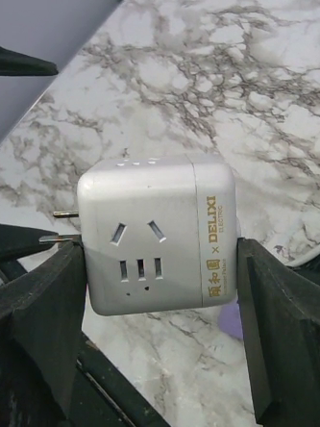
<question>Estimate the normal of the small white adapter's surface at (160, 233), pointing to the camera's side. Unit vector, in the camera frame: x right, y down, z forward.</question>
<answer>(-0.01, 0.23, -0.97)</answer>
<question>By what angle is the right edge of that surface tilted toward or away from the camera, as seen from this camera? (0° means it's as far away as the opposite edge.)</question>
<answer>1° toward</answer>
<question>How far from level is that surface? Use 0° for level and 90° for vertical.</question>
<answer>44°</answer>
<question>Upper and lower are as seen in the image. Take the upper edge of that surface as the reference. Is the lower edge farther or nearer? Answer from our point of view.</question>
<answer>Farther</answer>
